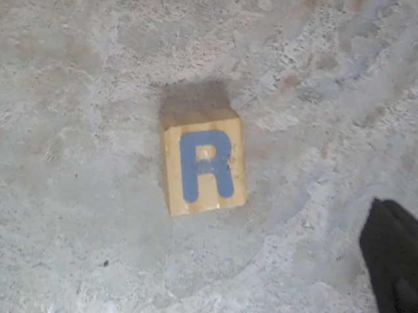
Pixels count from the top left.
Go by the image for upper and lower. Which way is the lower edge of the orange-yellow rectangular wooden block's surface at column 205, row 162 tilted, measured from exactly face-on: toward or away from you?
away

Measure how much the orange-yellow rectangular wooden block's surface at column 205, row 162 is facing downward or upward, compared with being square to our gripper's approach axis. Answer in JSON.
{"direction": "up", "degrees": 28}

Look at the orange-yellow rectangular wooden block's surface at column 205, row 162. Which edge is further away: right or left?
right

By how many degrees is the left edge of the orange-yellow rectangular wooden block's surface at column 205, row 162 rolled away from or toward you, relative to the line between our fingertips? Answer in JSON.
{"direction": "toward", "degrees": 6}

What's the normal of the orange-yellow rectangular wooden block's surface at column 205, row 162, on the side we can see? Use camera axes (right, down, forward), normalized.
[0.22, 0.33, -0.92]

